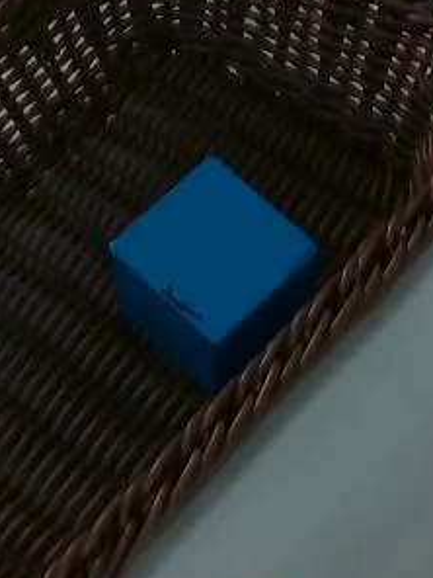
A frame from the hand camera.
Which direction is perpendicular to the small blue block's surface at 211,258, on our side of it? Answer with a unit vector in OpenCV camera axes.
x=-0.03, y=-0.46, z=-0.89
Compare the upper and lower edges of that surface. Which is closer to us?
the lower edge
